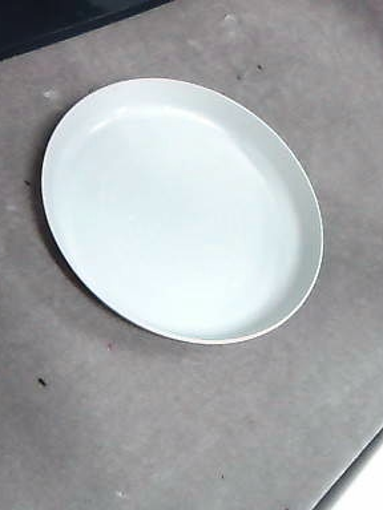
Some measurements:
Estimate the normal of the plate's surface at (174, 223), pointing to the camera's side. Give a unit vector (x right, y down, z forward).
(0.36, -0.43, -0.83)
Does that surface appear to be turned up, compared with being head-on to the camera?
yep
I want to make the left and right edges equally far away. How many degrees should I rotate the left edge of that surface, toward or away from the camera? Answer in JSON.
{"turn": "away", "degrees": 23}
